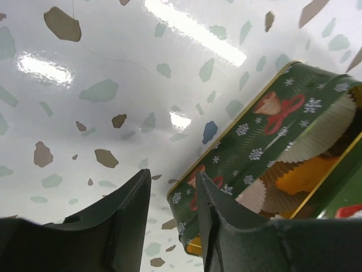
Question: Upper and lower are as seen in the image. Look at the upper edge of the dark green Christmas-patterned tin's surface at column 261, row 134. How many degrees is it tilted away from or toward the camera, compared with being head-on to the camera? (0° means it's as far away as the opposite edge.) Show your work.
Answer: Normal (right, down, forward): (-0.68, -0.45, -0.57)
Result: Away from the camera by 31°.

